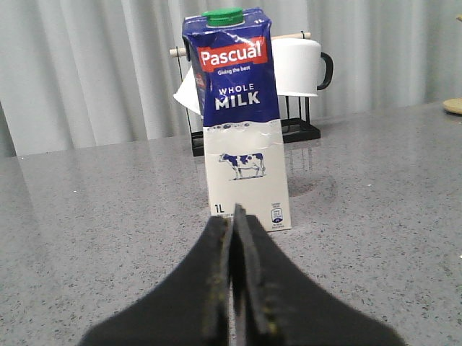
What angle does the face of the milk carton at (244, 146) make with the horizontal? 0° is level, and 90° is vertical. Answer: 87 degrees
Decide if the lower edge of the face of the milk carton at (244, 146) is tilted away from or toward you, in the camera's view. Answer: Away
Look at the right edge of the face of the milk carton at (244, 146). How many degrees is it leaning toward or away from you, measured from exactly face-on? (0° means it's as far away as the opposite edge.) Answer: 7 degrees away
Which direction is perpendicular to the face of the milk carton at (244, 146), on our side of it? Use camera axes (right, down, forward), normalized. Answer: x=0.08, y=0.38, z=-0.92
